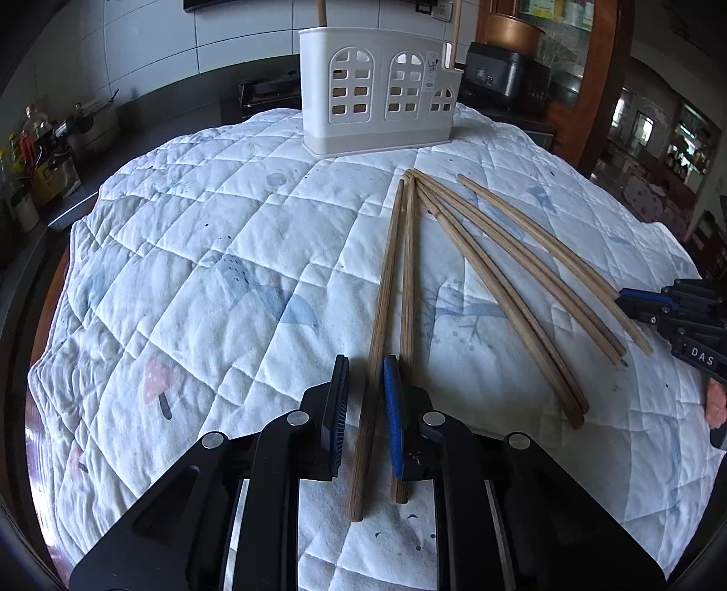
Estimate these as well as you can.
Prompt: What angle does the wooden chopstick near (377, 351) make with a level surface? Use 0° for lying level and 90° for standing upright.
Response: 1 deg.

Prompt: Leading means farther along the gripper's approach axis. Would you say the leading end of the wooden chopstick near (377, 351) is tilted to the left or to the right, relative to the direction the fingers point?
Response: Right.

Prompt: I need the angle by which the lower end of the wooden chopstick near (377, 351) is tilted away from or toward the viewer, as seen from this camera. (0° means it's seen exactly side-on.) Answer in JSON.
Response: {"direction": "toward", "degrees": 41}

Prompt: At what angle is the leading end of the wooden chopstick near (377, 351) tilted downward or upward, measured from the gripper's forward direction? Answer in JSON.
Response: {"direction": "up", "degrees": 36}

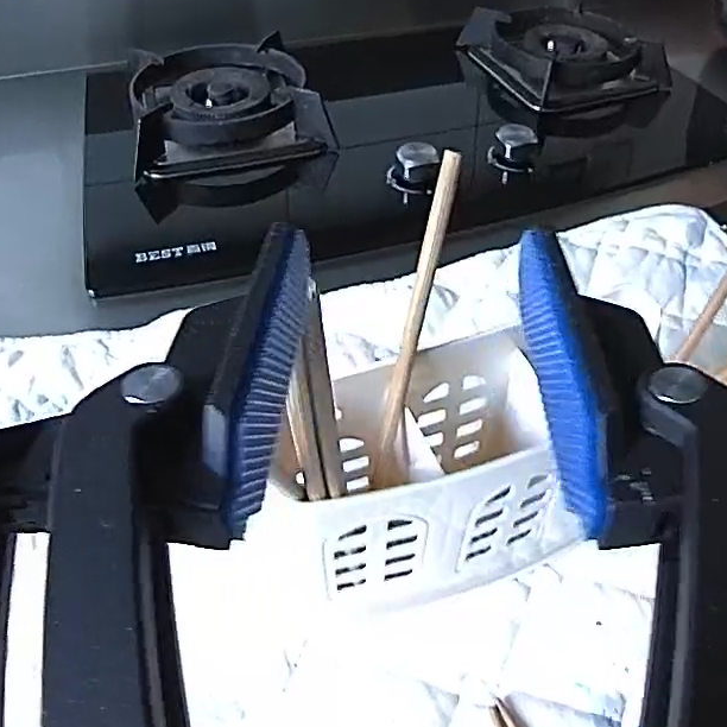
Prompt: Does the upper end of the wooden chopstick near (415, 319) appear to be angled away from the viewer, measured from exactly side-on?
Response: No.

